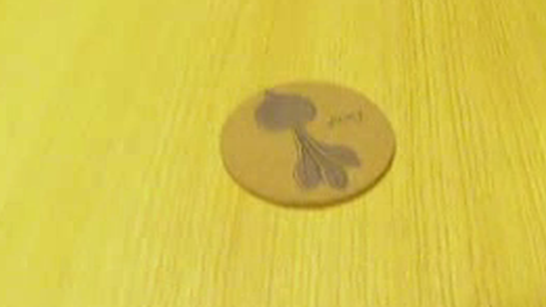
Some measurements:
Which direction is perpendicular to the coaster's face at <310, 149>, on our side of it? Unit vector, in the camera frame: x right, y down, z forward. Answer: x=-0.08, y=-0.63, z=-0.78
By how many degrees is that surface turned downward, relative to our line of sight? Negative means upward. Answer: -39
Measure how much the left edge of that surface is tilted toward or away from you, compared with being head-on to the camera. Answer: Away from me by 3 degrees
